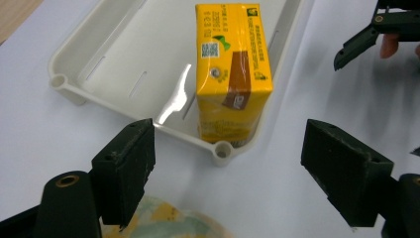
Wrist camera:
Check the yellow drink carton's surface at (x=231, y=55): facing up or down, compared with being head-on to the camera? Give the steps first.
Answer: Normal (right, down, forward): x=0.02, y=-0.34, z=-0.94
Result: Up.
